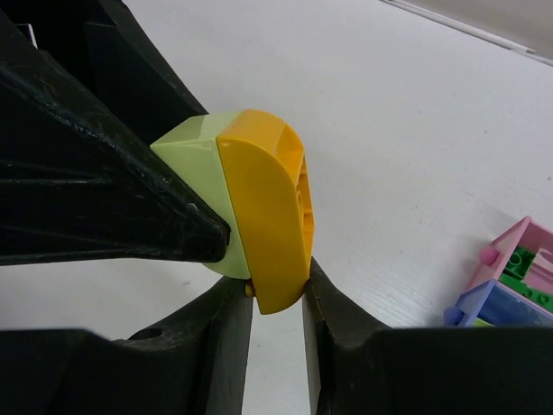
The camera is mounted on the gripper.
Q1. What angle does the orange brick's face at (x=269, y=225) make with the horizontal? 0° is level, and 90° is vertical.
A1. 55°

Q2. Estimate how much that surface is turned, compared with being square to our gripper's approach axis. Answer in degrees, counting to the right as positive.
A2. 3

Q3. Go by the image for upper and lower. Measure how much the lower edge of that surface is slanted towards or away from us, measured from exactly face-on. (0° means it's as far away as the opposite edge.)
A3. away from us by 33°

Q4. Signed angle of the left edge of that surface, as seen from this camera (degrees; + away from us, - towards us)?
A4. -1

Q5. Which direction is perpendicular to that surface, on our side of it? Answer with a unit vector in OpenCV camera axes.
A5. (0.02, 0.51, -0.86)

